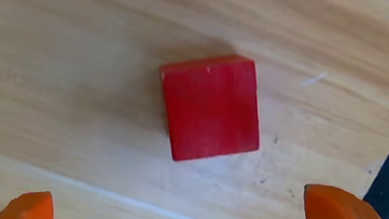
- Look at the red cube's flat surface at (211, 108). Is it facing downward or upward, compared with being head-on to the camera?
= down
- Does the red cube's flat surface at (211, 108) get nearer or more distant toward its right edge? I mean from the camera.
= more distant
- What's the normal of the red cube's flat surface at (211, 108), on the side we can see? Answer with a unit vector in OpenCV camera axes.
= (0.12, 0.17, -0.98)
